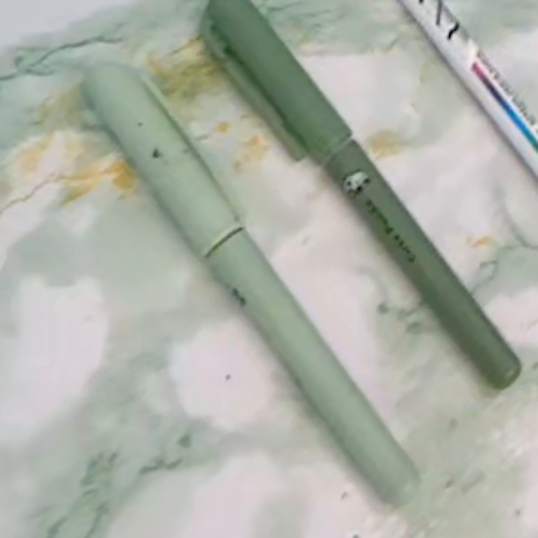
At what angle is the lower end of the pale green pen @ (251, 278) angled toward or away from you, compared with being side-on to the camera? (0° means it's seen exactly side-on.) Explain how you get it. Ends: lower (406, 495); upper (97, 63)
Axis, upper to lower (right, down, forward): x=0.61, y=0.78, z=-0.12
Result: Toward me by 7°
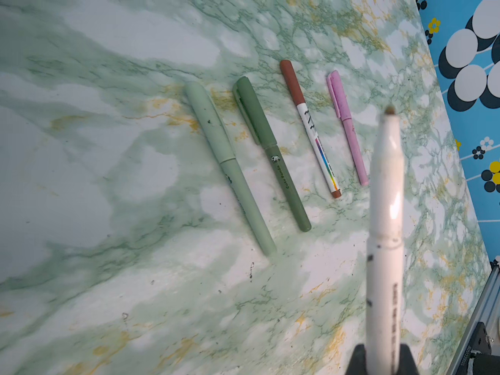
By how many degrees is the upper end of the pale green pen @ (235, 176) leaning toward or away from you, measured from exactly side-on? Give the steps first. Ends: upper (191, 81); lower (271, 254)
Axis, lower to upper (right, down, forward): x=-0.39, y=-0.92, z=0.05
Result: Away from me by 6°
